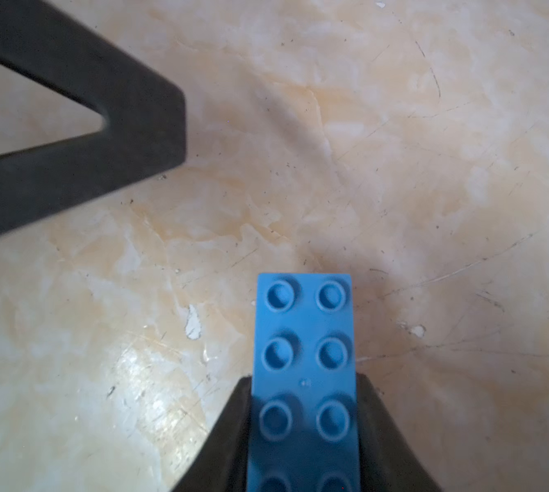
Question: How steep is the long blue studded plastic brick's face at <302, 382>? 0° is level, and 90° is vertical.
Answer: 2 degrees

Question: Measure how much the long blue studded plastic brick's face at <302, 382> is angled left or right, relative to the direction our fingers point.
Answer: 0 degrees

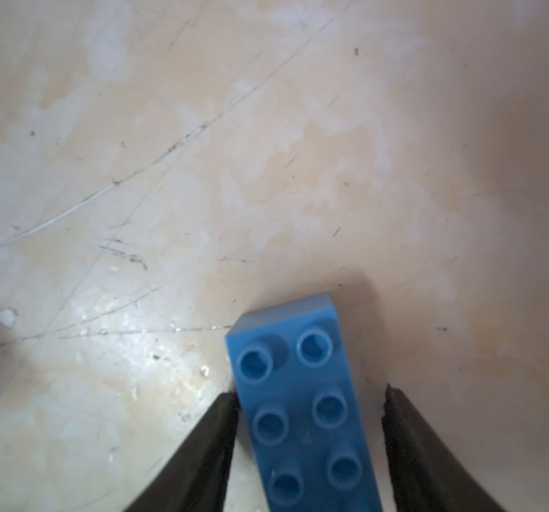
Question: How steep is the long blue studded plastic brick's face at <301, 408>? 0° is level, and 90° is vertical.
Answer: 3 degrees

